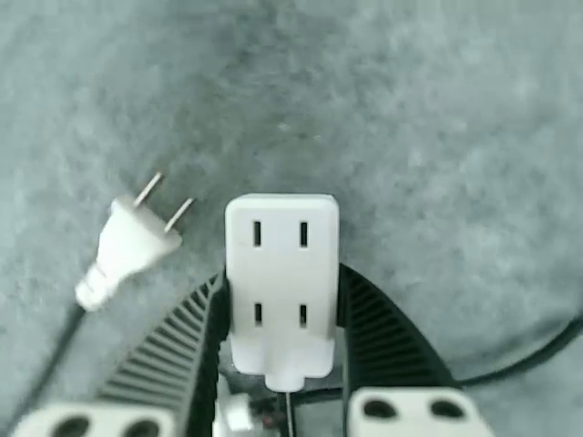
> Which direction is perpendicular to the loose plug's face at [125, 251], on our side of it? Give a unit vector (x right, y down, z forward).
(-0.13, 0.14, -0.98)
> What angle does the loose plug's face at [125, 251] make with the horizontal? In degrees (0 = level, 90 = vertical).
0°
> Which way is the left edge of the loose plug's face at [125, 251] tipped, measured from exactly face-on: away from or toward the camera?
away
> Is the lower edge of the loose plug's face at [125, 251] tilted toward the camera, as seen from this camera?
no
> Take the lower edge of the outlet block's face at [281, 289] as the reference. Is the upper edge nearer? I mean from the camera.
yes
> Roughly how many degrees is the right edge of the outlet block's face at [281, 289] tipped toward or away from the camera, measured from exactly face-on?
7° toward
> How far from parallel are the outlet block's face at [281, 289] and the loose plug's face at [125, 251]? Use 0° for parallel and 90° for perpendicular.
6°
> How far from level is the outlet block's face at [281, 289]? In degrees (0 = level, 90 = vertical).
6°
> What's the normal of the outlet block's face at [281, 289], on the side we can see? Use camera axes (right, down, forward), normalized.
(-0.09, 0.23, -0.97)
